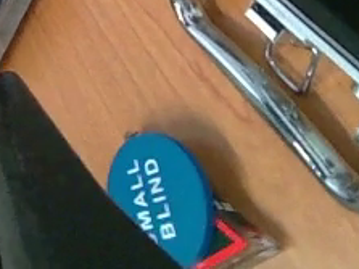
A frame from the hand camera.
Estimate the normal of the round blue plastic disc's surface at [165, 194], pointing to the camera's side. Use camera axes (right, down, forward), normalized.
x=-0.62, y=-0.07, z=-0.78
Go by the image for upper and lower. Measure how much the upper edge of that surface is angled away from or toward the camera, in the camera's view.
1 deg away
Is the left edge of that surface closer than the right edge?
nope
